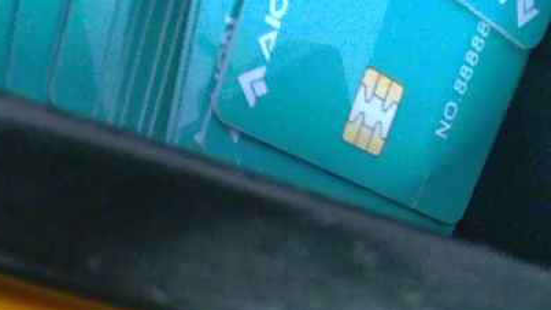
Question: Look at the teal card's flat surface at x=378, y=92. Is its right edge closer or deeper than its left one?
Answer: deeper

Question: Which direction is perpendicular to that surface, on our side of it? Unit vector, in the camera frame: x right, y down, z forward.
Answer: [0.58, 0.01, -0.82]

